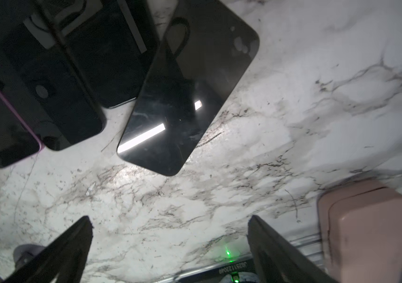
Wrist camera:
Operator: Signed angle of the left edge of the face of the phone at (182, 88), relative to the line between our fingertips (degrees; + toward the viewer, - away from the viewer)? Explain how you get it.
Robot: Normal (right, down, forward): [0.18, 0.46, -0.87]
Line between the fingertips: [0.98, -0.01, 0.21]
Result: 0
